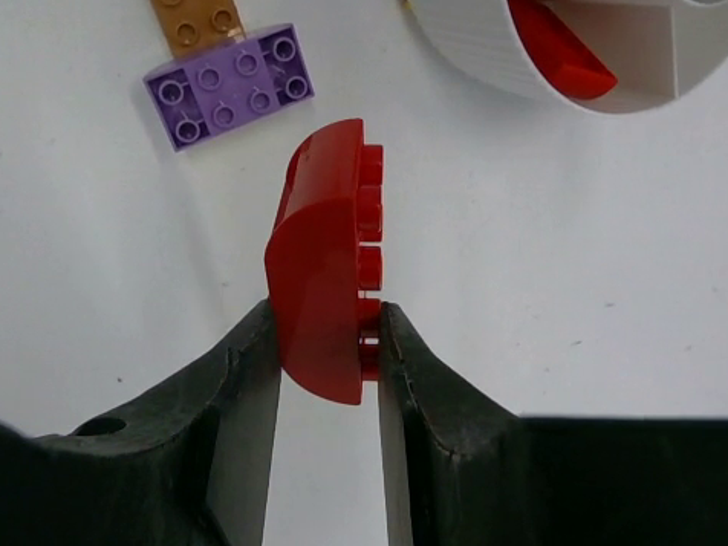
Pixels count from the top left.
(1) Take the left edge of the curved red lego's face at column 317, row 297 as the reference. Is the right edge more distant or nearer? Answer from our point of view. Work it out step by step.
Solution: Normal (right, down, forward): [-0.09, 0.61, -0.78]
Result: Nearer.
